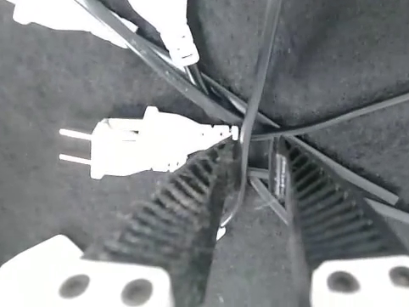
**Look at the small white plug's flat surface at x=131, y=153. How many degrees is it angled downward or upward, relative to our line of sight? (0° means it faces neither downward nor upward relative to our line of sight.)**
Downward by 34 degrees.

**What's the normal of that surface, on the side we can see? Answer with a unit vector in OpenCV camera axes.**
[-0.03, 0.55, -0.83]

